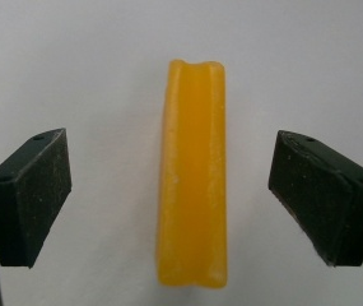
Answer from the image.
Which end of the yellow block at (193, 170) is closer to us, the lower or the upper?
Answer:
Lower
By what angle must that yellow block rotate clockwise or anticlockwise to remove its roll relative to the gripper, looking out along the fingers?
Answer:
Turn it 4 degrees anticlockwise
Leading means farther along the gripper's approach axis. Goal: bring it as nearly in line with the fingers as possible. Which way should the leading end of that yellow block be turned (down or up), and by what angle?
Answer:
Turn it 58 degrees down
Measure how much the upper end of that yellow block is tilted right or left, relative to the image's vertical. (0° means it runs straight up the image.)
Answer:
1 degree right
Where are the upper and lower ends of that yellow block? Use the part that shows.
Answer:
(195, 59) and (191, 286)
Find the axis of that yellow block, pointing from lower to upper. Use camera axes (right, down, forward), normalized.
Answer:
x=0.03, y=-0.97, z=0.25
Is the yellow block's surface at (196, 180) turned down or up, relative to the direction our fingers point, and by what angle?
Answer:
32 degrees up
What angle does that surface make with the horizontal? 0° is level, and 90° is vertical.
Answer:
3 degrees
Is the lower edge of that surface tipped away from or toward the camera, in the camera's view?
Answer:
Toward
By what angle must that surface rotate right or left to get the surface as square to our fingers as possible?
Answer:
Turn it 2 degrees right
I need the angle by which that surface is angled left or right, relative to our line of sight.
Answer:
7 degrees right
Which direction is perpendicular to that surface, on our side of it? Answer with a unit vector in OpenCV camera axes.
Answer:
x=0.06, y=-0.25, z=-0.97
